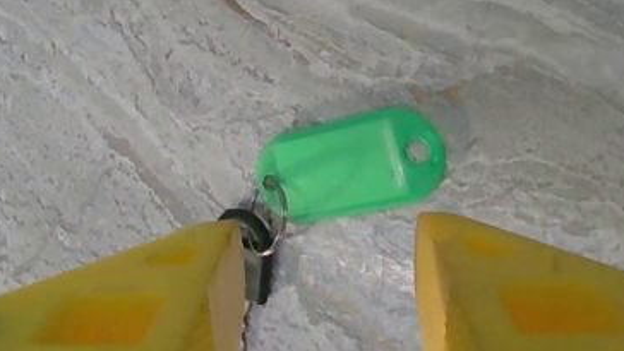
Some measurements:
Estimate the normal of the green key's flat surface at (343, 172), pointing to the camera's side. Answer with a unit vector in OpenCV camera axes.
(-0.43, 0.21, -0.88)
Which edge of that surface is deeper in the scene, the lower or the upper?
Lower.
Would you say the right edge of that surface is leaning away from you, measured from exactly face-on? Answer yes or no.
No.
